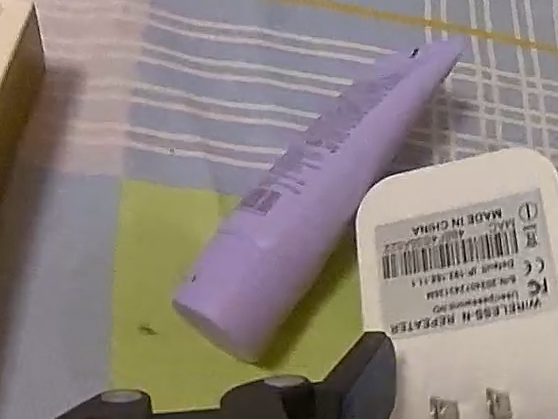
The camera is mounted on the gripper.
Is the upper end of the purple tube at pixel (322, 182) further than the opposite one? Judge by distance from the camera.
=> Yes.
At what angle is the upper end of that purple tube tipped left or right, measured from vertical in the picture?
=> 38 degrees right.
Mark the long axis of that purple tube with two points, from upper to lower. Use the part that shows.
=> (443, 30) and (207, 338)
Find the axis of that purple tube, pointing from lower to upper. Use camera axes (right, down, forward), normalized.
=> x=0.57, y=-0.72, z=0.41
